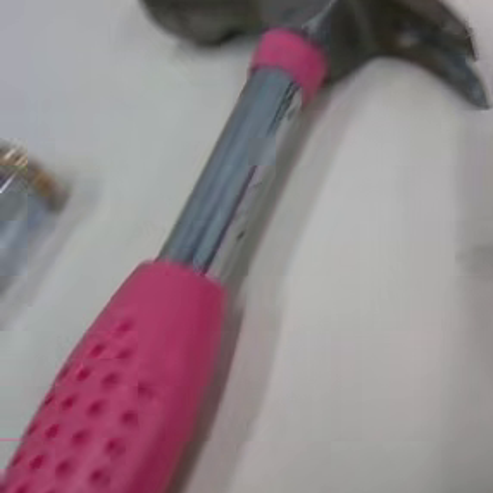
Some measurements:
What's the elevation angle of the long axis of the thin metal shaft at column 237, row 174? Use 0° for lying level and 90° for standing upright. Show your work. Ends: lower column 189, row 271; upper column 286, row 74
Axis, upper to lower (right, down, forward): [-0.39, 0.82, -0.43]
Up: [-0.41, -0.58, -0.70]
Result: 1 degree
